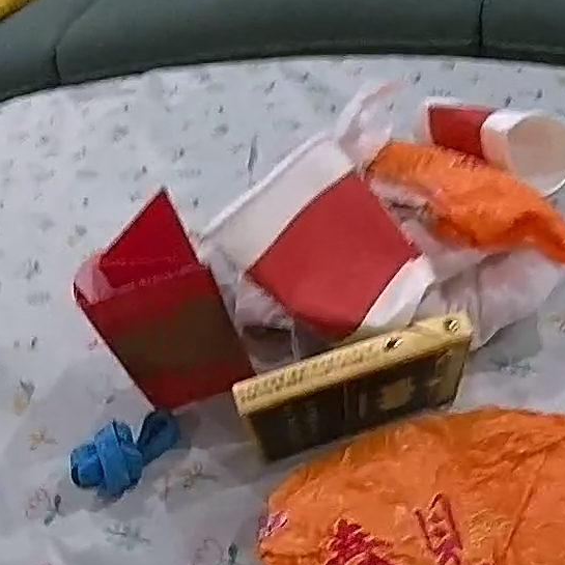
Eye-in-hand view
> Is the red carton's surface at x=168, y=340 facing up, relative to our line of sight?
Nope.
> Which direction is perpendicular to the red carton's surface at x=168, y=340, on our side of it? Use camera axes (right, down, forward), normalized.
x=0.22, y=0.69, z=-0.69
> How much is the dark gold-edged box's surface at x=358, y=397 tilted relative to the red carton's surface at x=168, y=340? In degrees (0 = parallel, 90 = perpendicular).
5°.
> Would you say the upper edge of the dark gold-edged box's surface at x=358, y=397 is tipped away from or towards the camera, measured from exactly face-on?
Towards the camera.
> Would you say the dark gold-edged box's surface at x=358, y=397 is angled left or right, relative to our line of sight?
Right.
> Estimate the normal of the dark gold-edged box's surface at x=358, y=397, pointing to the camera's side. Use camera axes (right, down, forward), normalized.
x=0.28, y=0.73, z=-0.63
